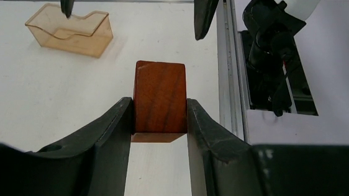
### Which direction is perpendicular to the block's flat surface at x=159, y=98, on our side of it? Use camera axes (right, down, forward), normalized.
[0.16, -0.29, -0.94]

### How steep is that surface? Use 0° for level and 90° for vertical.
21°

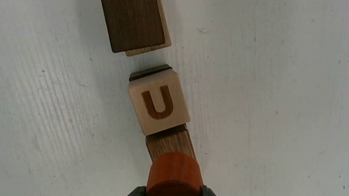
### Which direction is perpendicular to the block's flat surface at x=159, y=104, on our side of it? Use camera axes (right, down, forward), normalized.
[0.11, 0.16, -0.98]

